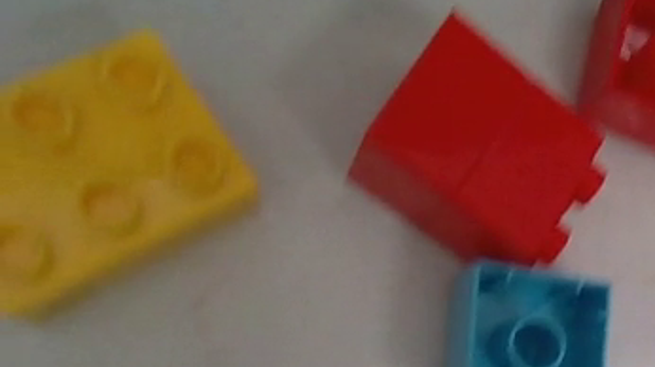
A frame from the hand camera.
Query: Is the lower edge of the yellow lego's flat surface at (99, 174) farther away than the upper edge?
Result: no
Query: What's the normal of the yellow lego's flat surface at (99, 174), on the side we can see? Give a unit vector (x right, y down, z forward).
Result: (0.13, -0.24, -0.96)
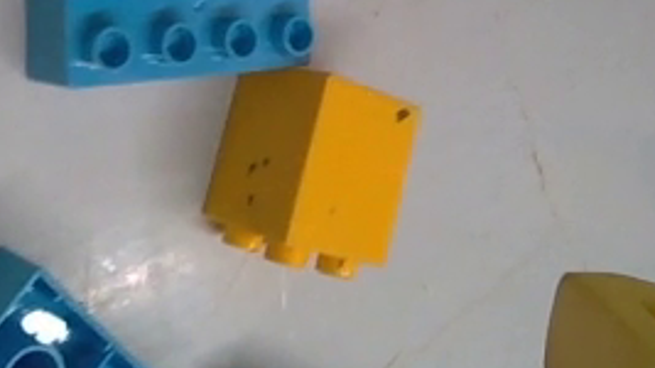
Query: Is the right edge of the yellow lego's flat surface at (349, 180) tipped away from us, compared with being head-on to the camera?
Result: yes
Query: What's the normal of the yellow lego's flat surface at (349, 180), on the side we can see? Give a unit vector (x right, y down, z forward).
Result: (0.66, 0.17, -0.73)
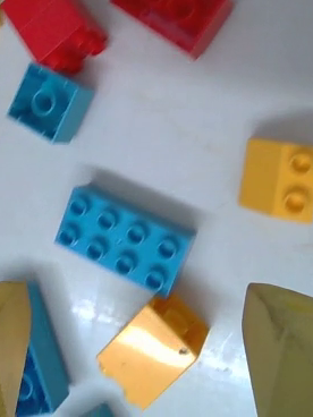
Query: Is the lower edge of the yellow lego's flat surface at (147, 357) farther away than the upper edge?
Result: yes
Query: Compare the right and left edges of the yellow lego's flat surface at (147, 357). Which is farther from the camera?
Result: left
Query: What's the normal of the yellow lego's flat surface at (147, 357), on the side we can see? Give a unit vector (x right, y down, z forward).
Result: (-0.27, 0.13, -0.95)
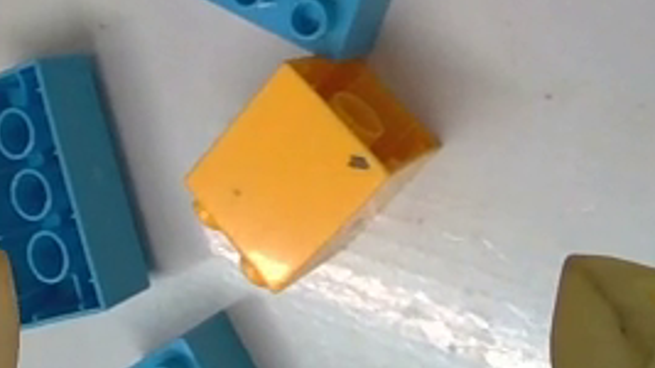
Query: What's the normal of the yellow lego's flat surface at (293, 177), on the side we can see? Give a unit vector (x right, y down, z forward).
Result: (-0.43, 0.20, -0.88)
